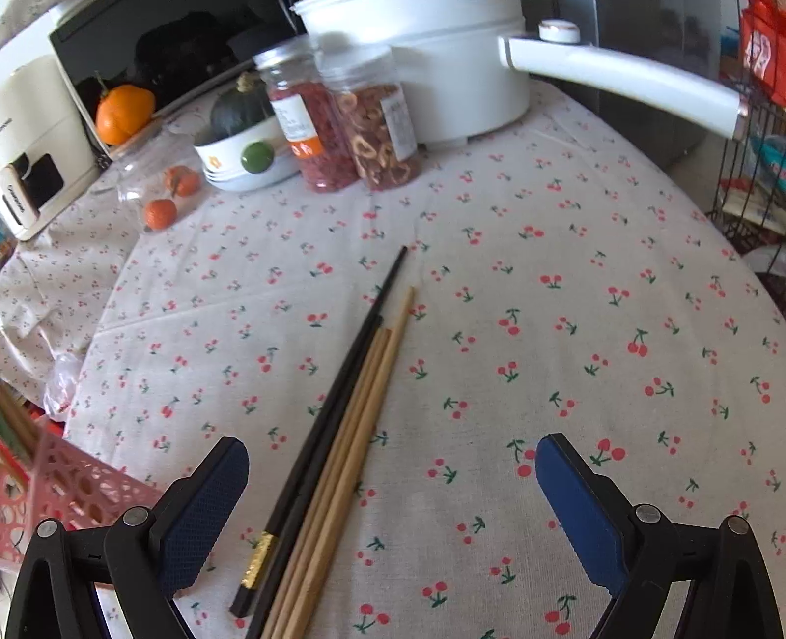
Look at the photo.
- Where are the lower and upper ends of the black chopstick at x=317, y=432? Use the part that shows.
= x=234, y=615 and x=407, y=247
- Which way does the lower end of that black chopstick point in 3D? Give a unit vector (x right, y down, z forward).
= x=-0.35, y=0.77, z=-0.53
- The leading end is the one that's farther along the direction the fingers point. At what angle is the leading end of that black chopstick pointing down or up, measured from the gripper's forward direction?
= 43° up
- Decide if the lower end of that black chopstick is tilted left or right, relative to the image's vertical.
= Left
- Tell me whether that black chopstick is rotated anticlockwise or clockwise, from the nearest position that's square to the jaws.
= Clockwise
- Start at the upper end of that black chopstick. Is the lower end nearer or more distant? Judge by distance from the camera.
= Nearer
